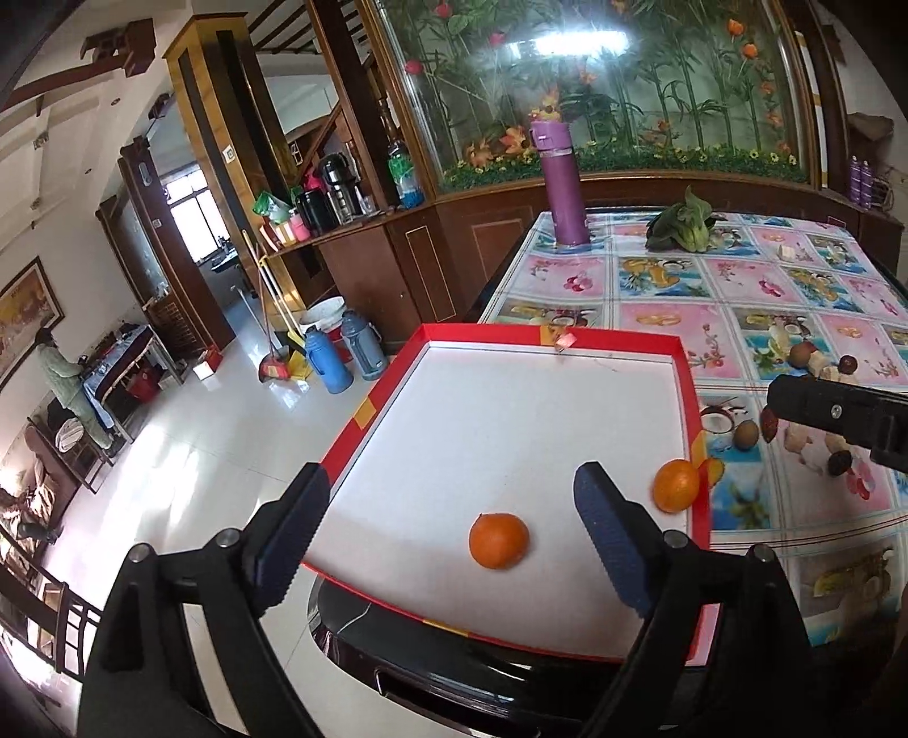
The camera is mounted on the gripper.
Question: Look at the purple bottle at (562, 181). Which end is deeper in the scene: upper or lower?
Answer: The lower end

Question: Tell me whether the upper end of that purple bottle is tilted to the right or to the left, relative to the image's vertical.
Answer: To the left

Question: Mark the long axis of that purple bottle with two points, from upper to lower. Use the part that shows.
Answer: (546, 119) and (575, 244)

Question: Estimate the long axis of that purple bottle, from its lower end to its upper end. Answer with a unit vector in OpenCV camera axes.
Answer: [-0.30, -0.76, -0.58]

